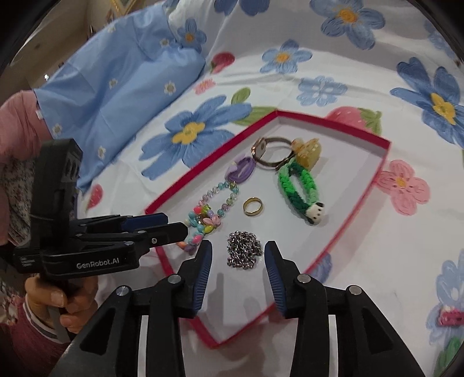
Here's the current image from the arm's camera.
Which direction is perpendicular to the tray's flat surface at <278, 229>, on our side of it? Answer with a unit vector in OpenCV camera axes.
x=-0.37, y=-0.64, z=-0.67
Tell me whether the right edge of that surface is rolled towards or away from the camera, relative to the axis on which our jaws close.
towards
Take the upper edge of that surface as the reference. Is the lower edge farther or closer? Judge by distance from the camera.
closer
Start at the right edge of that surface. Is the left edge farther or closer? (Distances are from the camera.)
farther
